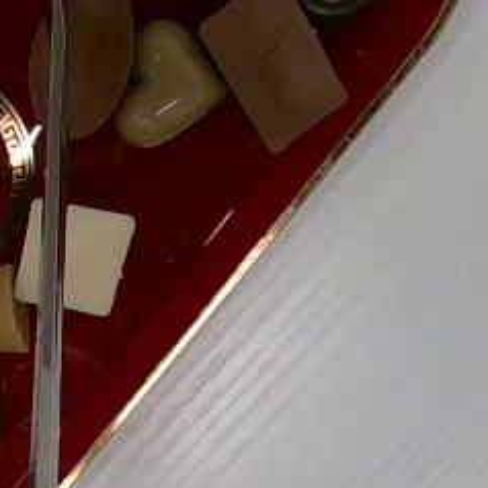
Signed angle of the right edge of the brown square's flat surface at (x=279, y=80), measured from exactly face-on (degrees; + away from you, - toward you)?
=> 11
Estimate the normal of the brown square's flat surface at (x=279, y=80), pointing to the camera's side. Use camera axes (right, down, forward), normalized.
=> x=0.16, y=0.17, z=-0.97
